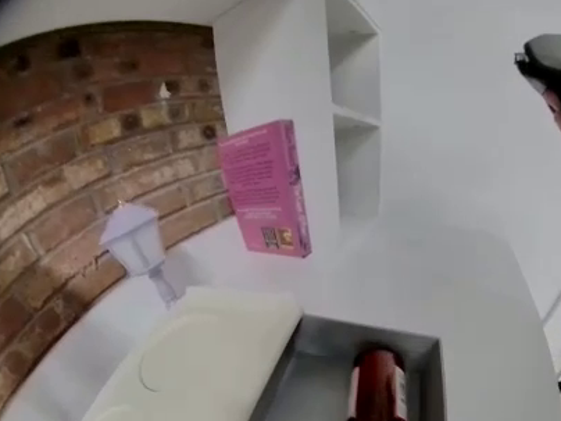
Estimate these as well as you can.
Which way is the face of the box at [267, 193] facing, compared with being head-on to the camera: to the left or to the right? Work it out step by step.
Normal (right, down, forward): (-0.61, 0.30, -0.73)
Result: left
